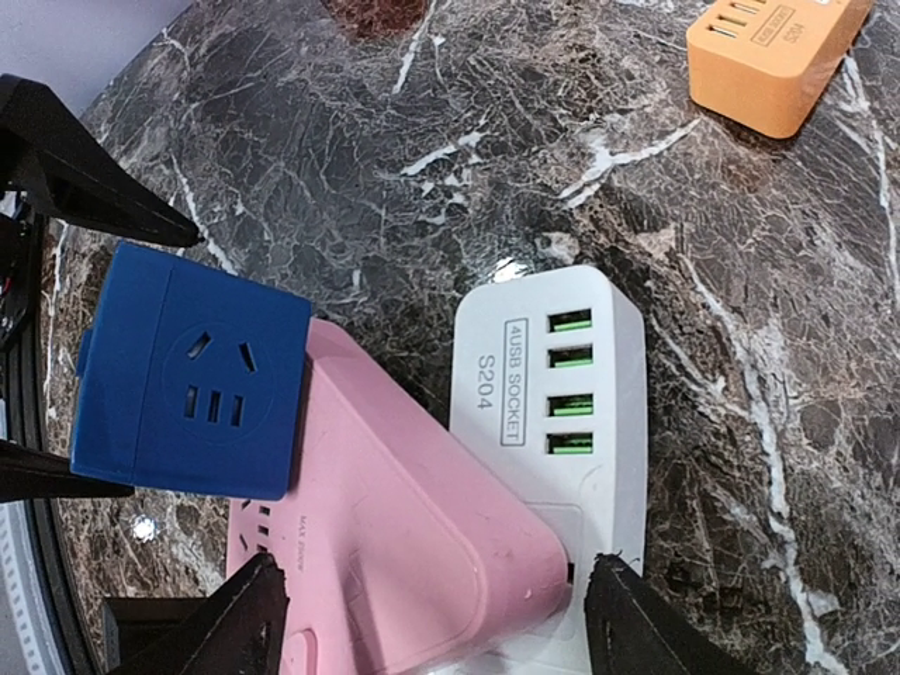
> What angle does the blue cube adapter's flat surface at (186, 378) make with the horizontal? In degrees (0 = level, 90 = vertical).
62 degrees
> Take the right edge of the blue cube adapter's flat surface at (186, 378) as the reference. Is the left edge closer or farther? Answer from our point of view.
closer
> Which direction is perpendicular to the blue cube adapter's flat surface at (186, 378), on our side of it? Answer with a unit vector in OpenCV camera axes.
(0.68, -0.13, -0.72)
